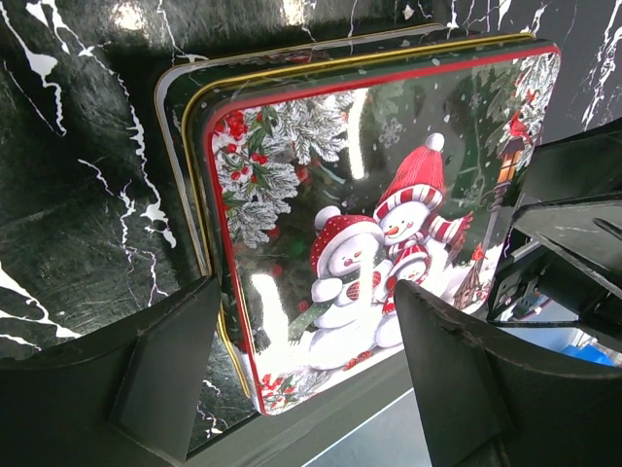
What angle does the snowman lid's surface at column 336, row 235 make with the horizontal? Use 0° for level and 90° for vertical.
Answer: 5 degrees
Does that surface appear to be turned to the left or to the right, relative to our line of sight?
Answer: To the right
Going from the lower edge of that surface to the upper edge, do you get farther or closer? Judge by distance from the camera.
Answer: Closer
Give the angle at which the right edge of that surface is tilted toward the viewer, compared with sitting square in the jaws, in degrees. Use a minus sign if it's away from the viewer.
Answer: -27
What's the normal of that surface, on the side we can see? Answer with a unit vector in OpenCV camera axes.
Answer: (0.45, 0.48, -0.75)
